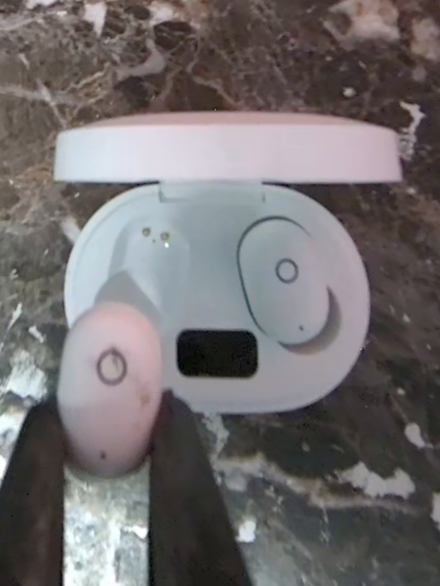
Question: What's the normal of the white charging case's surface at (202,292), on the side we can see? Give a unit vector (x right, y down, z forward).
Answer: [0.12, 0.14, -0.98]

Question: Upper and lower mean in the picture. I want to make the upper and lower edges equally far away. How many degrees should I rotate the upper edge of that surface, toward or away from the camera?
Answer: Turn it away from the camera by 8°.

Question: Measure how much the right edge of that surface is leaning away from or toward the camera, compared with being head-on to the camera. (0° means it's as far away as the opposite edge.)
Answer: Away by 6°.

